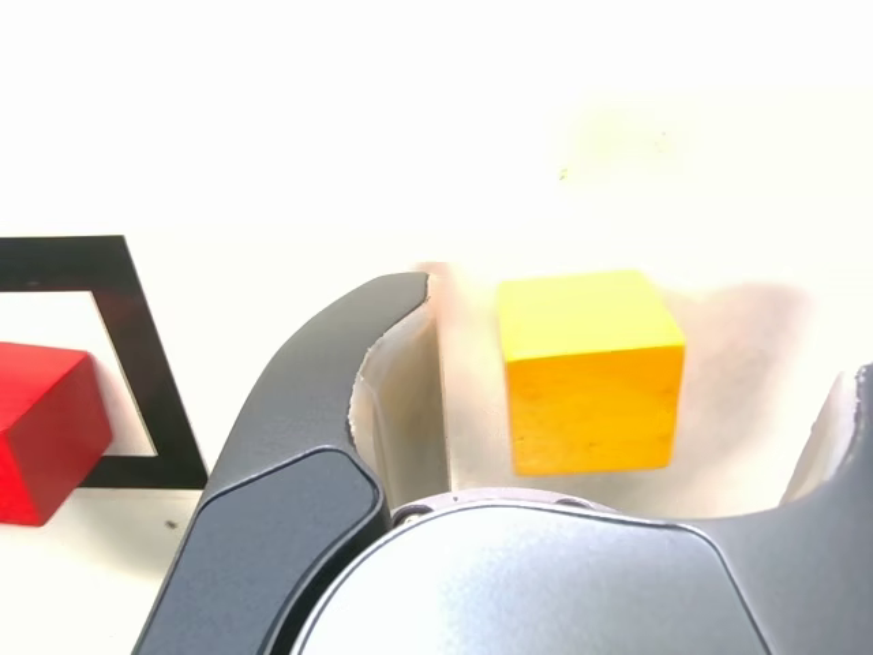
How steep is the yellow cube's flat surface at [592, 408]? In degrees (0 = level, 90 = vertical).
2°
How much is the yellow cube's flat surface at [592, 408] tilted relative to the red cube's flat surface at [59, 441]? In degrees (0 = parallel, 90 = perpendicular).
88°
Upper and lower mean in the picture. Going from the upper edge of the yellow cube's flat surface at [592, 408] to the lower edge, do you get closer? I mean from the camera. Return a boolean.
False
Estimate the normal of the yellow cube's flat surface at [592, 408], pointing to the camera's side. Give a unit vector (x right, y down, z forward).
[-0.03, 0.48, -0.87]
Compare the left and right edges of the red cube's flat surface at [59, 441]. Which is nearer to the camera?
The left edge
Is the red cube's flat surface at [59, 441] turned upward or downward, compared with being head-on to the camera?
Downward
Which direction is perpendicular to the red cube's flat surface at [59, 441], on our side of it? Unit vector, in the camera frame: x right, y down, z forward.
[1.00, 0.09, -0.02]
